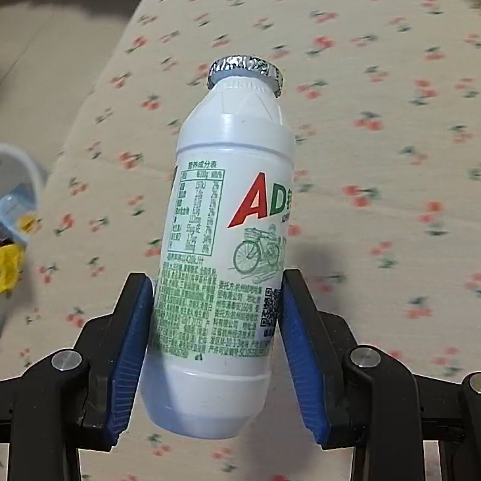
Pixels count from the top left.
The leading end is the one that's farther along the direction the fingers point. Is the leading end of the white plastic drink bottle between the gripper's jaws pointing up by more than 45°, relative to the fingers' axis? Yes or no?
yes

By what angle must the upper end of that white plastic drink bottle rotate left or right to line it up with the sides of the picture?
turn it left by 7°

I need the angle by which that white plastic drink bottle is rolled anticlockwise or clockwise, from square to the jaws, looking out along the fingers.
clockwise by 8°

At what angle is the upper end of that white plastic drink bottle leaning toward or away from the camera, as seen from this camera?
away by 4°

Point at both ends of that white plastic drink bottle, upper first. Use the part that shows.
(245,55) and (197,438)

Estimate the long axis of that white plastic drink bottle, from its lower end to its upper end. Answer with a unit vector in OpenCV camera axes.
(0.12, -0.99, 0.08)

